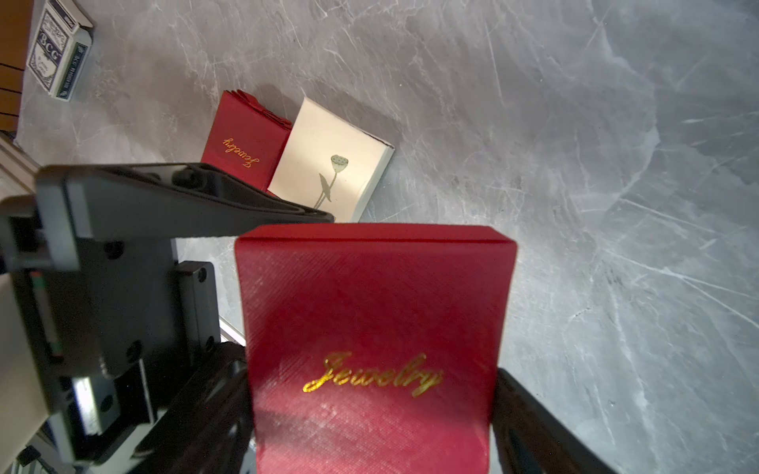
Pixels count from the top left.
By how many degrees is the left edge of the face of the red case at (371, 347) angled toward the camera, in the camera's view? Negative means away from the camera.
2
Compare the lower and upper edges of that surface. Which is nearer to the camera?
upper
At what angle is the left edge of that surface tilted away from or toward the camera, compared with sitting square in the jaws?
2° toward
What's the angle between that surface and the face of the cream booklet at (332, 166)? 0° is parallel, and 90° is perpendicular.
17°
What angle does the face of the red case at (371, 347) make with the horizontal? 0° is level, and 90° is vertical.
18°
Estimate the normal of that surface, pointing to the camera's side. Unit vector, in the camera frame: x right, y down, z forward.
(0.06, 0.23, -0.97)
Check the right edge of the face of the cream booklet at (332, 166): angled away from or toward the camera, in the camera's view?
toward
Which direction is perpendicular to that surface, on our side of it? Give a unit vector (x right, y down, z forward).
(-0.23, 0.14, -0.96)
